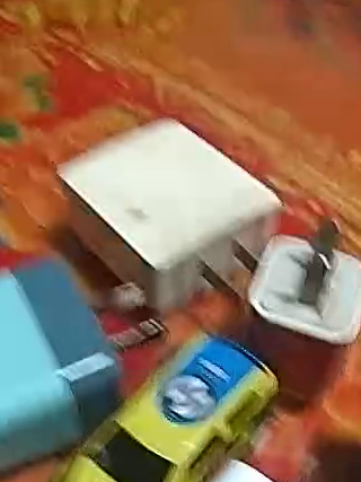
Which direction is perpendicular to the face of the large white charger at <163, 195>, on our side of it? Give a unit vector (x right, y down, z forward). (0.03, -0.69, -0.72)
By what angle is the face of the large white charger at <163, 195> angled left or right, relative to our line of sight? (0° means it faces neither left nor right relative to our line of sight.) right by 1°
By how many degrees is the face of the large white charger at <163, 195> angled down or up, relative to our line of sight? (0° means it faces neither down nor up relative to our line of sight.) up by 47°
